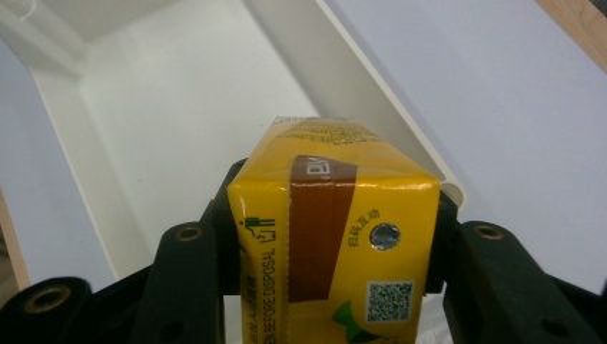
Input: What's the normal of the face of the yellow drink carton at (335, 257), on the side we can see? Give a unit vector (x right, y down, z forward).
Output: x=0.01, y=0.25, z=-0.97
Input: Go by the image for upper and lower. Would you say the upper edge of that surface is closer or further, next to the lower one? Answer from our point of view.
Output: Closer.
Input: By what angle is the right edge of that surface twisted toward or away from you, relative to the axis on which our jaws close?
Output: 0 degrees.
